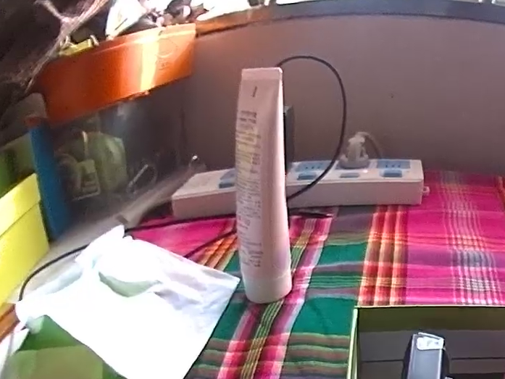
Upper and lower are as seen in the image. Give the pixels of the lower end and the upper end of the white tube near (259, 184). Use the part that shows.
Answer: (269, 302) and (262, 67)
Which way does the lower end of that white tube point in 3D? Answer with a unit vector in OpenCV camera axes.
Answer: x=0.10, y=0.96, z=0.27
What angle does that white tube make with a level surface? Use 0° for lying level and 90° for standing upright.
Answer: 87°
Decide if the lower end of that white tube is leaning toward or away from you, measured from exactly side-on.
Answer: away from me
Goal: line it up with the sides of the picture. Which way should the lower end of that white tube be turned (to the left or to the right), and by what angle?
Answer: turn it to the left by 2°
